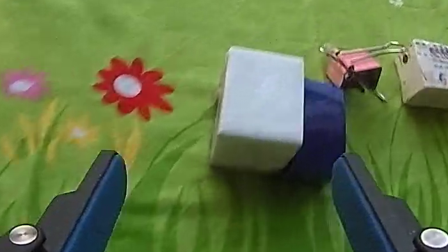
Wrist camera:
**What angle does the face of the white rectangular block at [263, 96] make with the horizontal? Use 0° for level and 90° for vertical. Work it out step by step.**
Normal (right, down, forward): (0.08, -0.33, -0.94)
Up: (0.20, -0.33, -0.92)
Result: 7°

